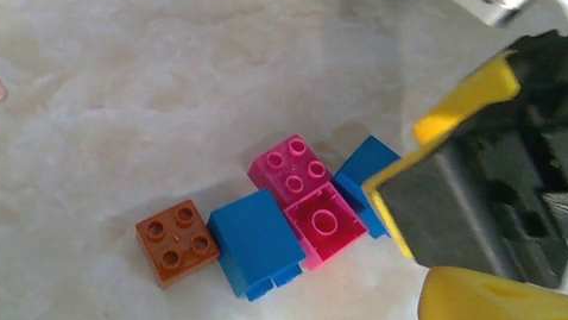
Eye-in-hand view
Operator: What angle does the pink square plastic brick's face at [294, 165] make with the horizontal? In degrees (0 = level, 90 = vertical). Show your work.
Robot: Normal (right, down, forward): [0.24, -0.42, -0.87]
Up: [0.26, -0.42, -0.87]
Result: 1 deg.
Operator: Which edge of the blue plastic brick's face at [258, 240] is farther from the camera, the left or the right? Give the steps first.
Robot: Normal (right, down, forward): [0.24, -0.42, -0.87]
Result: The right edge.
